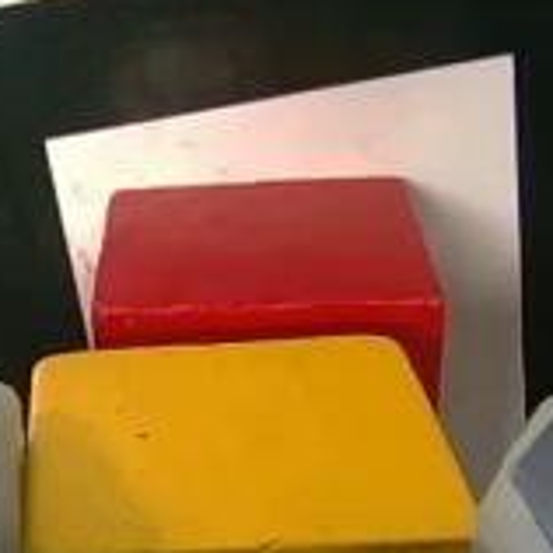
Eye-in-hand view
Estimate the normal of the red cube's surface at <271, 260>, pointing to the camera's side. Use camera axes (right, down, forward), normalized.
(-0.01, -0.92, -0.39)

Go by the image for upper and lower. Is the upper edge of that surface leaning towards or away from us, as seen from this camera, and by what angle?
68° away from us.

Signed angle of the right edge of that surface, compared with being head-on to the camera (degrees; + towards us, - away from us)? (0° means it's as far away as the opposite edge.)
2

